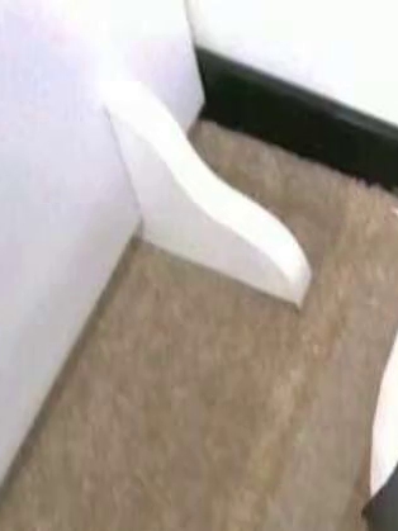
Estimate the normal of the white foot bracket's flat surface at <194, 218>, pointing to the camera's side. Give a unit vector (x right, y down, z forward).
[-0.47, 0.68, -0.56]

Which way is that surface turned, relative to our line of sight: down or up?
Down

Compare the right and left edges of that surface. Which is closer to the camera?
Right

